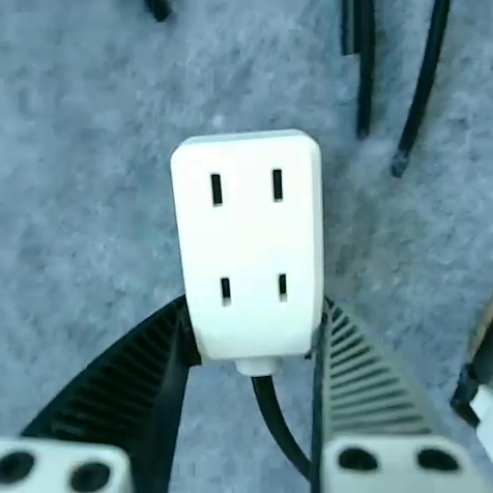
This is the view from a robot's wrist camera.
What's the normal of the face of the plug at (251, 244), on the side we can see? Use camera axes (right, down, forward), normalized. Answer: [-0.03, 0.34, -0.94]
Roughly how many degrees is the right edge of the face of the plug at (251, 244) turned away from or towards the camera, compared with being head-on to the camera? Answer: 1° towards.
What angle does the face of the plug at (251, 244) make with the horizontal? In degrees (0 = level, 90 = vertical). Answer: 8°.
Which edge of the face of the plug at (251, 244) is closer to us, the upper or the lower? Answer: Upper.
